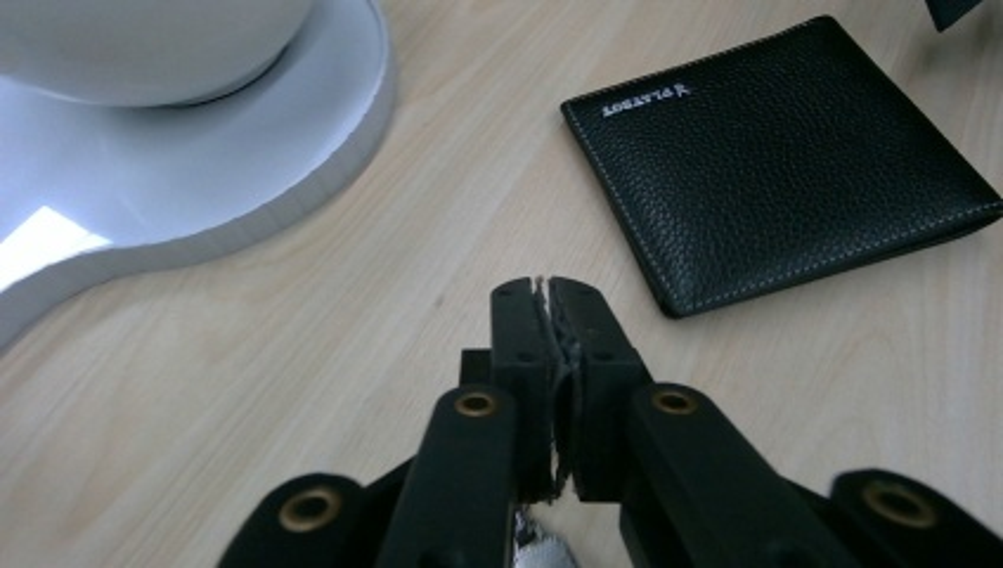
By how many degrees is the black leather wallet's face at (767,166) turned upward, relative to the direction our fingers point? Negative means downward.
44
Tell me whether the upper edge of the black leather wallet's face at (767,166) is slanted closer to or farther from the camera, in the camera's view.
farther
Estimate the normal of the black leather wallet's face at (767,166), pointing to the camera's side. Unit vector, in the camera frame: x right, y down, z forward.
[-0.12, -0.44, -0.89]
